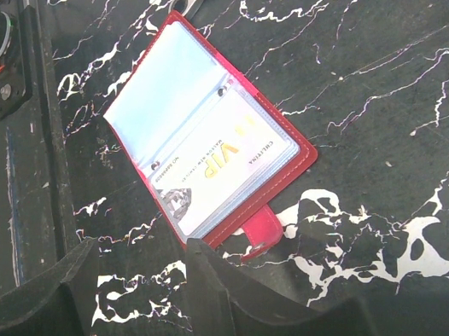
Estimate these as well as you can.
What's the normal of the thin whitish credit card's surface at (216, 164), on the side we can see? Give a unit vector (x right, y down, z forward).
(-0.49, -0.19, -0.85)
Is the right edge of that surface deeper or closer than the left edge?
Closer.
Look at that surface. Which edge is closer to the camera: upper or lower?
Lower.
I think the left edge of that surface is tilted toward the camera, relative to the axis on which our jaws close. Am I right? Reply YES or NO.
NO
